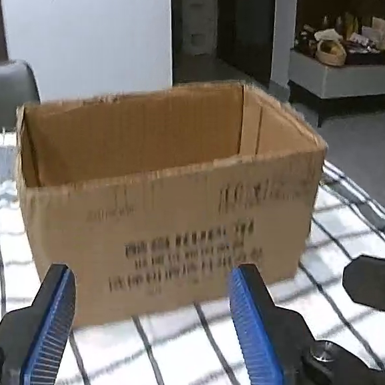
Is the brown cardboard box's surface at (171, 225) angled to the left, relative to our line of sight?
No

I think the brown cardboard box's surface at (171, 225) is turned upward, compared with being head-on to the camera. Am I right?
No

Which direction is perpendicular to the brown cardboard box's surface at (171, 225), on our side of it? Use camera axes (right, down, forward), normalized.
x=0.33, y=0.57, z=-0.75

